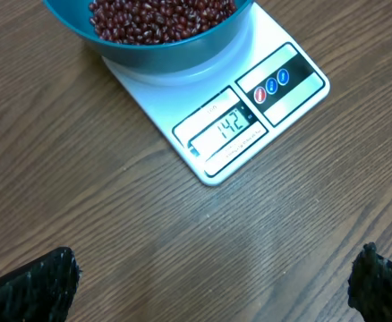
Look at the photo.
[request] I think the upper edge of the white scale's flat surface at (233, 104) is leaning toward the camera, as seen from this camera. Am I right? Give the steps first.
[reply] Normal (right, down, forward): [-0.02, -0.17, -0.99]
Result: no
